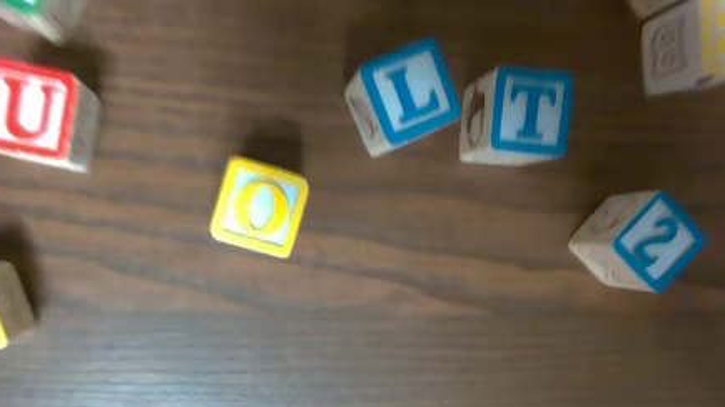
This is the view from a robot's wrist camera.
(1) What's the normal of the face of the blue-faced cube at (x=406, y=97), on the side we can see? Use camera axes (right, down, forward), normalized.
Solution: [0.22, -0.04, -0.97]
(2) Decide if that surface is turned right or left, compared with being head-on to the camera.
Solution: Right.
